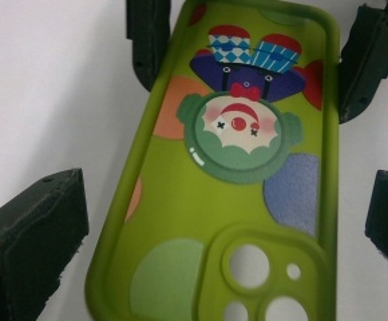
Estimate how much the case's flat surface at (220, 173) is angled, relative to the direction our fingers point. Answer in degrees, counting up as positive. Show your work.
Normal (right, down, forward): [0.01, -0.41, -0.91]
Fingers: [0.02, -0.32, 0.95]
Result: 43
